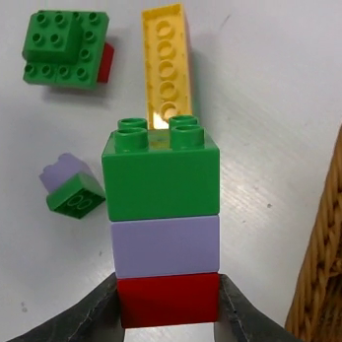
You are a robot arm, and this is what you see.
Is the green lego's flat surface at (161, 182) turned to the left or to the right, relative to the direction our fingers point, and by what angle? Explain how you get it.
Normal (right, down, forward): [0.04, 0.29, -0.95]
Fingers: [0.03, -0.65, 0.76]
Result: Right by 5°
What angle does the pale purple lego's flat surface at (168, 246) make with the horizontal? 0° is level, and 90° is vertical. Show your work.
Normal (right, down, forward): [0.02, 0.30, -0.95]
Up: [-0.24, -0.26, -0.93]
Result: 36°
